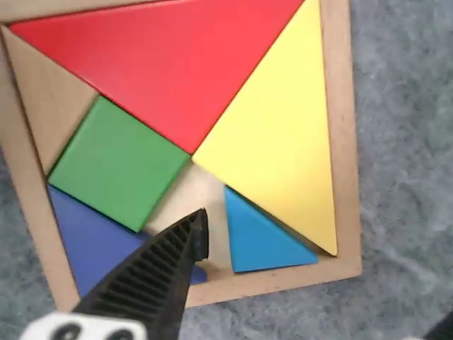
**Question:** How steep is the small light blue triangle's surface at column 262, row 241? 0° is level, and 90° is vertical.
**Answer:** 2 degrees.

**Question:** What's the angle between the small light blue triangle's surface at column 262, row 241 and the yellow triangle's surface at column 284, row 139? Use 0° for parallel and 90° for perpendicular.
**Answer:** 1 degree.

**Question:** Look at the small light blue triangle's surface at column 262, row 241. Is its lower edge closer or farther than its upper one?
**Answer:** Farther.

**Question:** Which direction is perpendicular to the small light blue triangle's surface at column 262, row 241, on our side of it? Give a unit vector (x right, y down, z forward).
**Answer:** x=0.02, y=0.18, z=-0.98

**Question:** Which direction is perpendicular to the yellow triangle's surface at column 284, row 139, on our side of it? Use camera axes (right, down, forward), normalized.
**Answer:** x=0.04, y=0.19, z=-0.98

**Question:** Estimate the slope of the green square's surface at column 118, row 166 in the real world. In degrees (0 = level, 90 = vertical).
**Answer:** 1 degree.

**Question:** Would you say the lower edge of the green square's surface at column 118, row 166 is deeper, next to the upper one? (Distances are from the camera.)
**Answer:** Yes.

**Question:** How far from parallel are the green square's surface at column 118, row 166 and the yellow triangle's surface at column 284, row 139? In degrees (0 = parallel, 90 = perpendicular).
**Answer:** 1 degree.

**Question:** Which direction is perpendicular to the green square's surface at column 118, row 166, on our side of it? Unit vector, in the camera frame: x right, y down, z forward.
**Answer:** x=0.02, y=0.19, z=-0.98

